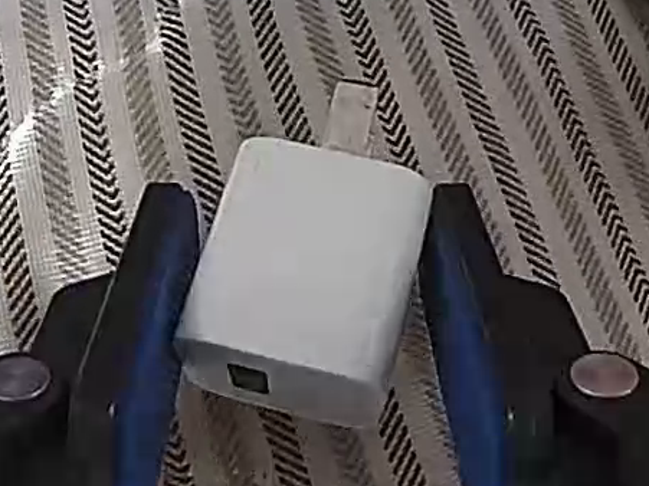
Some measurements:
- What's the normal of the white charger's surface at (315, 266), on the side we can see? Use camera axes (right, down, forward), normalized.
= [0.04, -0.31, -0.95]
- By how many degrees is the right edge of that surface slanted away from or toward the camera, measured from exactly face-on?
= away from the camera by 2 degrees
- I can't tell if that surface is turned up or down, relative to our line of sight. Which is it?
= up
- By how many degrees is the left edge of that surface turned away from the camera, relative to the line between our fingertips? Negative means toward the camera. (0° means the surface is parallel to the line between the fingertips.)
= 0
